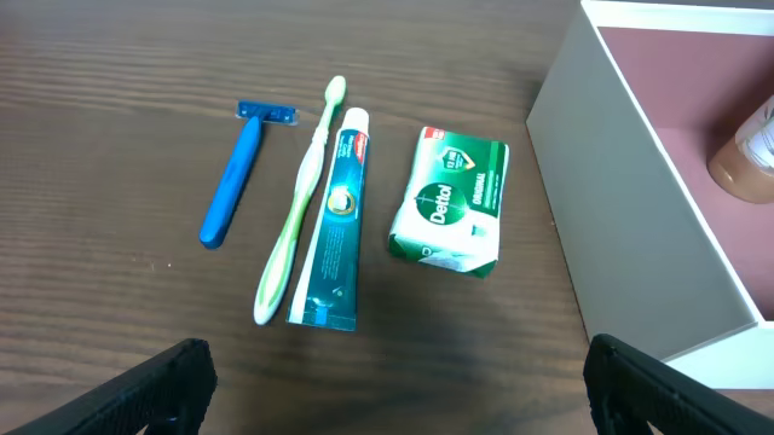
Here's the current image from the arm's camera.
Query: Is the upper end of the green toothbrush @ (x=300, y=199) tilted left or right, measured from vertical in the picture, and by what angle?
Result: Right by 18 deg.
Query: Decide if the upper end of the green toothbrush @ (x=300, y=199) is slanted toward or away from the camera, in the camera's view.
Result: Away.
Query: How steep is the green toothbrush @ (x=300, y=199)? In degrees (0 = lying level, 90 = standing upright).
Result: 2 deg.
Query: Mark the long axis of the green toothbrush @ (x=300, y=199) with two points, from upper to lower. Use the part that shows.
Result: (x=340, y=75) and (x=260, y=325)
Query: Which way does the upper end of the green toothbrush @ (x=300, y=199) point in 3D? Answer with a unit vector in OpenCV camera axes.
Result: [0.14, -0.83, 0.53]
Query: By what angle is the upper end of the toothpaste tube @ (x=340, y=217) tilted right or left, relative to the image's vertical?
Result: Right by 10 deg.
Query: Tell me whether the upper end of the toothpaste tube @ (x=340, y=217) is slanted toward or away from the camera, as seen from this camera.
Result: Away.
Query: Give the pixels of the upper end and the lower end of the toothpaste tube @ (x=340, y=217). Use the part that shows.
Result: (x=359, y=108) and (x=320, y=327)
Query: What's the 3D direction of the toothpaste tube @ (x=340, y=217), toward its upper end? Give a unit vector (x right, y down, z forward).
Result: [0.10, -0.87, 0.48]
